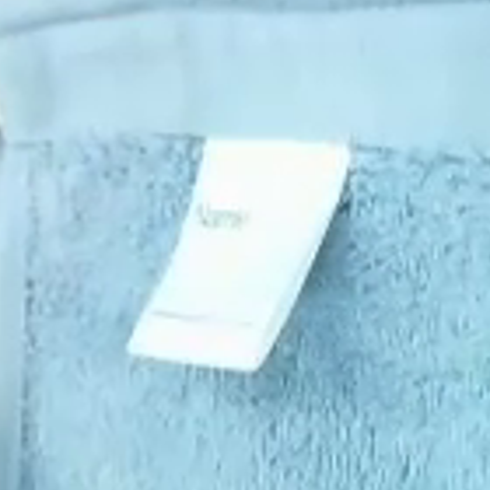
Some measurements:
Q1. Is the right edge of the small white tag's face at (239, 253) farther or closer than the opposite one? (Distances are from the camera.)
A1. closer

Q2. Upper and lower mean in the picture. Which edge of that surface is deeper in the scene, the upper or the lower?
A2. upper

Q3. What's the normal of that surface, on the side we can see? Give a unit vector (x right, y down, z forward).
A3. x=-0.70, y=-0.42, z=-0.58

